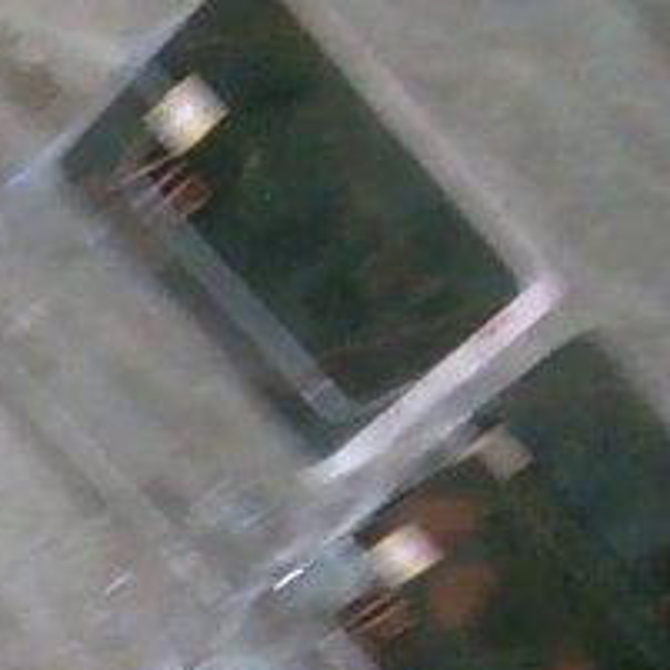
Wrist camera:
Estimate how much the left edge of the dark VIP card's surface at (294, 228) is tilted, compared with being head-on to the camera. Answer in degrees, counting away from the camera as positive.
-5
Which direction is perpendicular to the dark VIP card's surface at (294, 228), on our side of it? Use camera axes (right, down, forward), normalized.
[0.12, 0.06, -0.99]
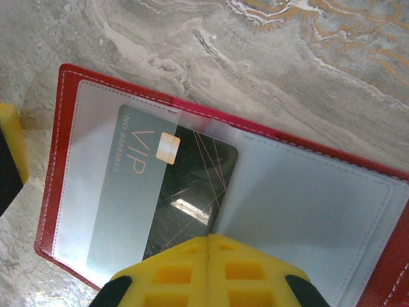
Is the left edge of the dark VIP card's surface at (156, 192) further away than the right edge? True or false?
True.
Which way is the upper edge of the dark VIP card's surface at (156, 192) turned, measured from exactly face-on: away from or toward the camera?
Toward.
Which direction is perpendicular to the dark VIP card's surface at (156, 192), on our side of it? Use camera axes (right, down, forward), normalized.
[-0.34, 0.14, -0.93]
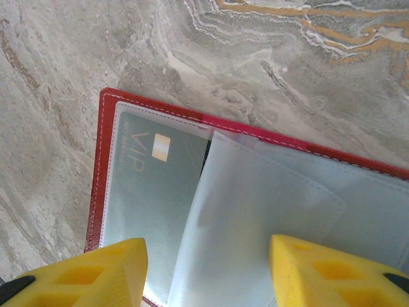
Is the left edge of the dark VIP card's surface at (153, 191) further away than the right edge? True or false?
True.
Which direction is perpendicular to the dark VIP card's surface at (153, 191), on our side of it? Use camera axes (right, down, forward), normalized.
[-0.49, 0.16, -0.86]
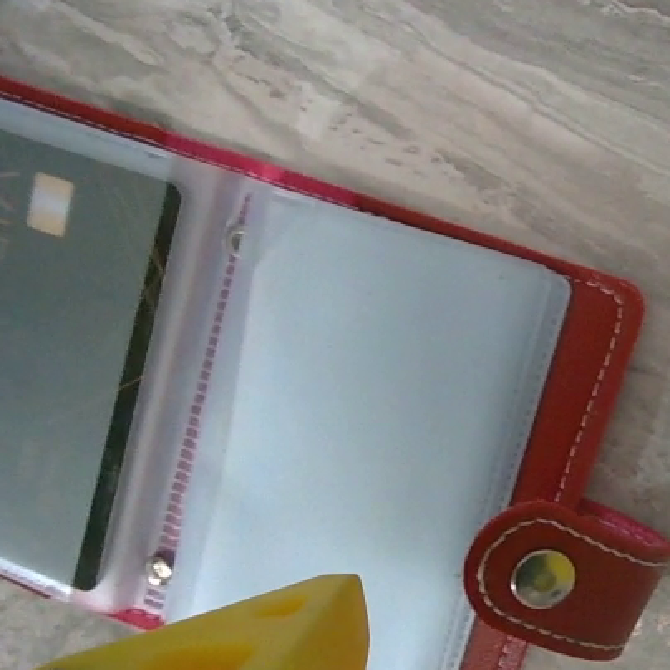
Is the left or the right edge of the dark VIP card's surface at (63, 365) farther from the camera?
Left.
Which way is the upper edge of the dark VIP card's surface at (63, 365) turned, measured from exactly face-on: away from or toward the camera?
Toward.
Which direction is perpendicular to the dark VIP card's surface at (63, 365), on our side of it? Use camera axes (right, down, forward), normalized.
[-0.45, 0.10, -0.89]
